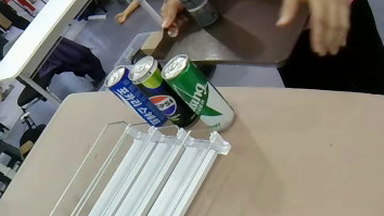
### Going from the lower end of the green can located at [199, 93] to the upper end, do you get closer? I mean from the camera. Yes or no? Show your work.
Ends: upper [169, 61]; lower [228, 127]
Axis, lower to upper (right, down, forward): (-0.60, -0.65, -0.47)
Result: Yes

